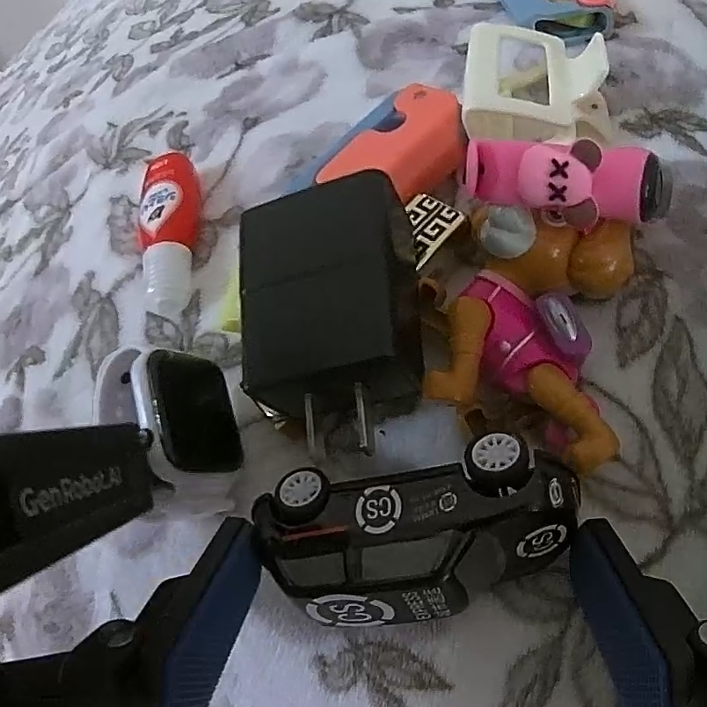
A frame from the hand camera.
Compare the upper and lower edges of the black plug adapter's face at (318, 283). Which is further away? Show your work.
Normal (right, down, forward): [-0.39, -0.36, -0.85]
Result: The upper edge
